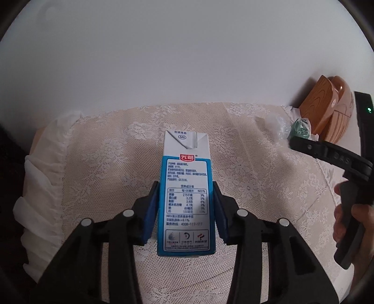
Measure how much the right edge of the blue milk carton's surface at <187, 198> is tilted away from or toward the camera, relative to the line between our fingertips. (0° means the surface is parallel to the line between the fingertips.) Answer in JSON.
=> {"direction": "away", "degrees": 7}
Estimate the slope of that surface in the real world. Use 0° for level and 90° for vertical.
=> 3°
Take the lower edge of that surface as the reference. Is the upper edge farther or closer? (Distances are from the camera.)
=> farther
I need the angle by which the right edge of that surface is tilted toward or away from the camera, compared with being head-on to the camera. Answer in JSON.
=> {"direction": "away", "degrees": 9}
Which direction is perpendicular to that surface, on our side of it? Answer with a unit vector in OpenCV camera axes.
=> x=0.15, y=-0.55, z=-0.82
